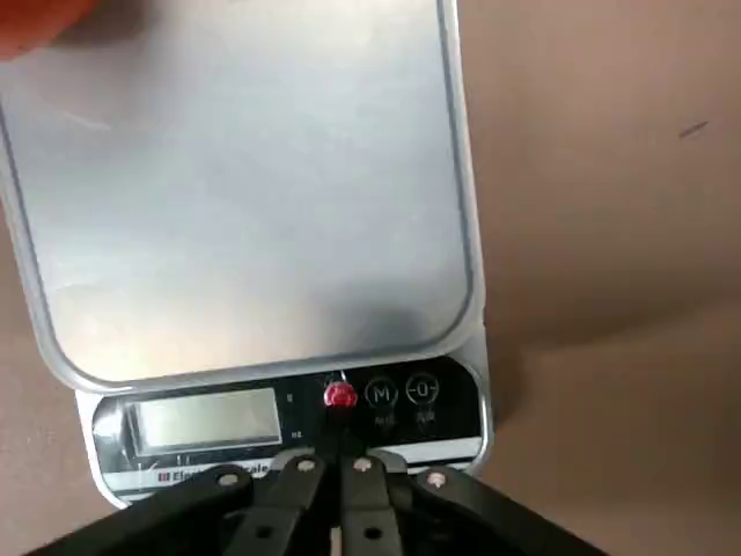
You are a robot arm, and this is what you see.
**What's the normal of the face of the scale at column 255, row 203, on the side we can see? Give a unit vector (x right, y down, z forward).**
[-0.01, 0.10, -0.99]

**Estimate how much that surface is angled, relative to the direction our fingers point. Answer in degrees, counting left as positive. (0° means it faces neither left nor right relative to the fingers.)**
-1

